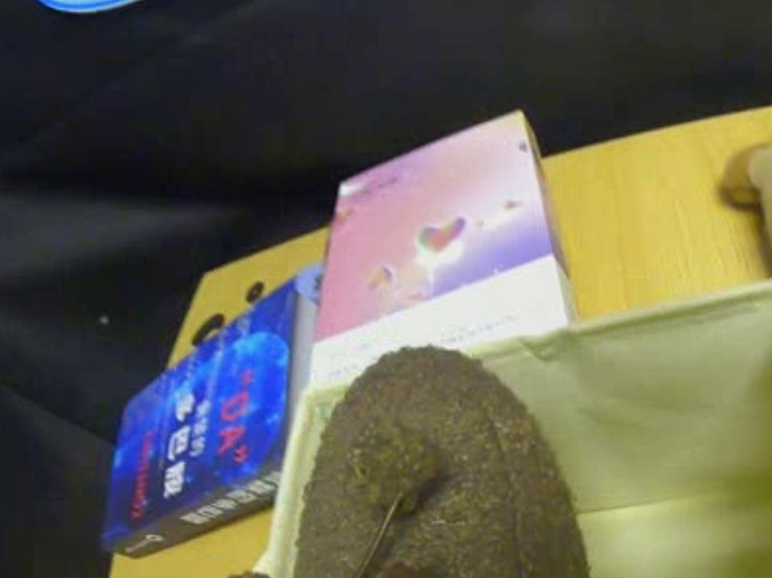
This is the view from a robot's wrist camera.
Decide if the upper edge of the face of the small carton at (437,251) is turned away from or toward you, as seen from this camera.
away from me
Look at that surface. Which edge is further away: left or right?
the left edge
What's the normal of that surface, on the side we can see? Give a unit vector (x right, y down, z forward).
x=-0.58, y=-0.57, z=-0.58
